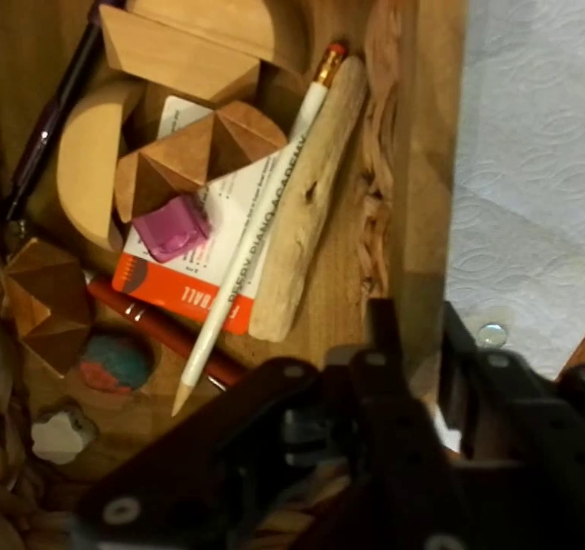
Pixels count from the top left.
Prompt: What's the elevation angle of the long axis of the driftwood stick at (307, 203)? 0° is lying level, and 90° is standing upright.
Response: 1 degree

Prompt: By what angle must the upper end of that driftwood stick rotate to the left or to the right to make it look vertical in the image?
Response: turn it left by 19 degrees

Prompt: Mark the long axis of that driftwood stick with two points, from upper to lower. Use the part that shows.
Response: (357, 58) and (261, 339)

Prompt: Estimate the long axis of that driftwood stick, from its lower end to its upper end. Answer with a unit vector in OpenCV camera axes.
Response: x=0.31, y=-0.91, z=-0.26

